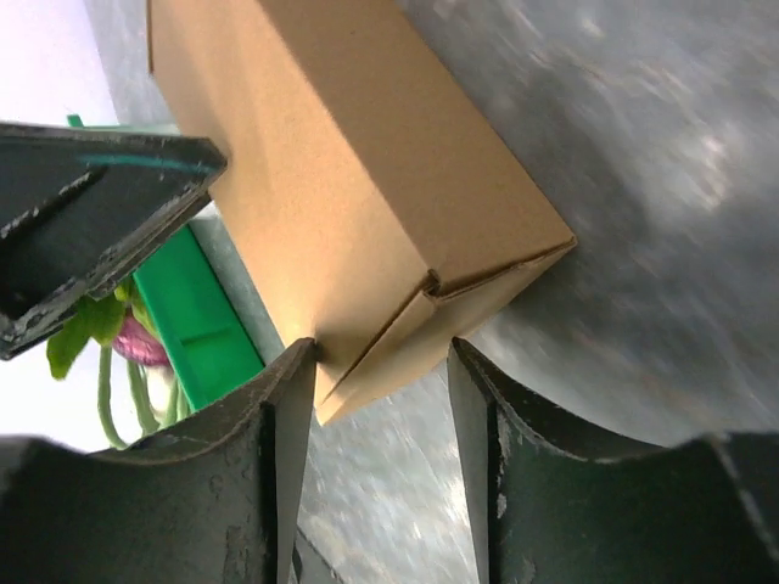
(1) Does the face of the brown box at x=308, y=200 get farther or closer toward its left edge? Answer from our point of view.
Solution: farther
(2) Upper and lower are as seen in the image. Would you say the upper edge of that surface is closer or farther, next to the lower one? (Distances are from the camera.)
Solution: closer
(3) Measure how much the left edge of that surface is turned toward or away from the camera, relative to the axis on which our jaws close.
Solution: away from the camera by 52 deg
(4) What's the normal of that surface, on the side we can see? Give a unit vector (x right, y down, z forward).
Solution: x=-0.78, y=0.26, z=-0.57
